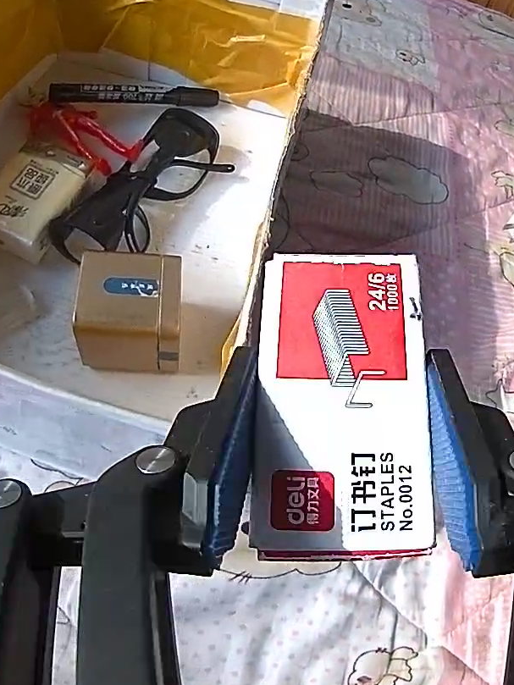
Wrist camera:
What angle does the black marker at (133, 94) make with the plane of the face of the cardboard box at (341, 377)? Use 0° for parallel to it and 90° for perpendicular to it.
26 degrees
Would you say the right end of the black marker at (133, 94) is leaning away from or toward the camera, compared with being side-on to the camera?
Away
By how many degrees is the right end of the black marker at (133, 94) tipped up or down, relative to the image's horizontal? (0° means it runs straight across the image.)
2 degrees down
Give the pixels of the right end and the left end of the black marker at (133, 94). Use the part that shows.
(219, 98) and (48, 92)
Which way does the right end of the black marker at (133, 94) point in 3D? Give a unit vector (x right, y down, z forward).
x=0.88, y=-0.17, z=0.44
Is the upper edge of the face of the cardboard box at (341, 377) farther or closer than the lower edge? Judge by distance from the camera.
Farther
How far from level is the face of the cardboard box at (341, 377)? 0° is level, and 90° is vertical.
16 degrees
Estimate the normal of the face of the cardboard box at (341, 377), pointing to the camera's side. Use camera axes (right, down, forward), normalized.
x=-0.11, y=-0.35, z=-0.93
